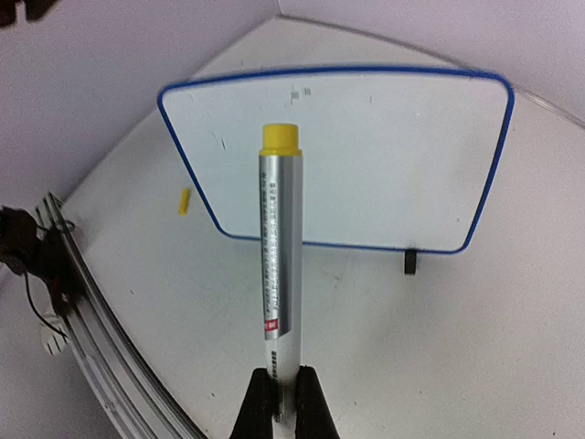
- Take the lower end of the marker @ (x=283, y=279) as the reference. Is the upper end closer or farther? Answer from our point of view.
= Closer.
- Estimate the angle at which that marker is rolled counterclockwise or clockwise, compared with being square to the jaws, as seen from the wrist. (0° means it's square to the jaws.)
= 0°.
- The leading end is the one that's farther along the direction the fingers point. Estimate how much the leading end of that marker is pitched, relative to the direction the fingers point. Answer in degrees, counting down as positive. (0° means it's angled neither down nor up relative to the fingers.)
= -74
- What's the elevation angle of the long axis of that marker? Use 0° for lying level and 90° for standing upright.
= 35°.
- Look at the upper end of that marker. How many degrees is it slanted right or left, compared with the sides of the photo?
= 1° left.
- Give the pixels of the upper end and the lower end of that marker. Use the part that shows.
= (x=280, y=124) and (x=286, y=433)
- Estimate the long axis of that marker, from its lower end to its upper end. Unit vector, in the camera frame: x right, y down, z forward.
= (-0.01, -0.98, -0.18)
